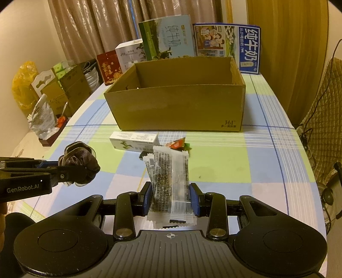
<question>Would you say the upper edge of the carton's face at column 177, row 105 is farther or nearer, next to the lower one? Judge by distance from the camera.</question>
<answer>Nearer.</answer>
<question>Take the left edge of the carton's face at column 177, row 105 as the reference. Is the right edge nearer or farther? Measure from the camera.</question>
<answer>Nearer.</answer>
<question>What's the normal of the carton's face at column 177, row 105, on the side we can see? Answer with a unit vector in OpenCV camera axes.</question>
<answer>[-0.19, 0.72, -0.66]</answer>
